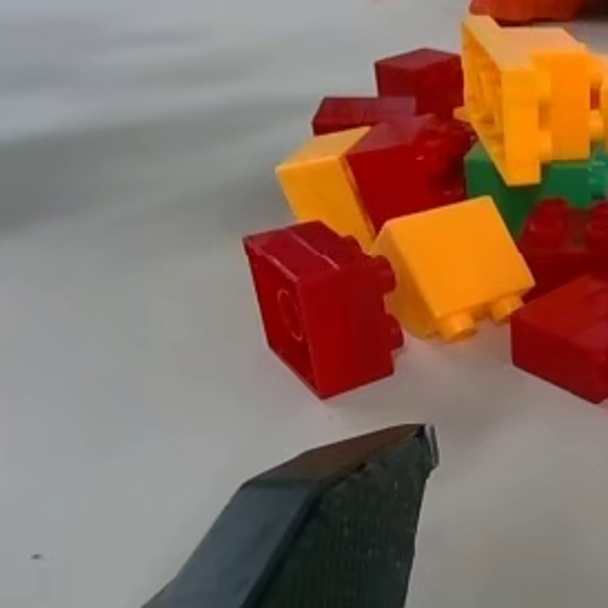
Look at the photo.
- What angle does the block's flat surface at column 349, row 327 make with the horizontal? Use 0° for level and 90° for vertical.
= 85 degrees
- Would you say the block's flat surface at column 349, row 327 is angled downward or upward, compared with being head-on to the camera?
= Downward
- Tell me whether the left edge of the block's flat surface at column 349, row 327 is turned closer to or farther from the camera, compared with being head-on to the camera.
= Closer to the camera
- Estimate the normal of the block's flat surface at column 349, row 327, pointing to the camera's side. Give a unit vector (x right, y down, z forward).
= [0.41, 0.43, -0.81]
